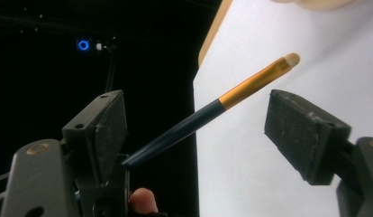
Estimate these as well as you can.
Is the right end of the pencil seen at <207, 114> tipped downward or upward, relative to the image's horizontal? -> up
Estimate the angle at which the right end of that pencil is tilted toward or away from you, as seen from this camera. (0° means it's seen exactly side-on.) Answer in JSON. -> {"direction": "toward", "degrees": 8}
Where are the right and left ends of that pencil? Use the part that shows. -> <298, 55> and <124, 167>
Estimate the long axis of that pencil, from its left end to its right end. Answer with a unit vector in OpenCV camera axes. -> (0.82, -0.54, -0.18)
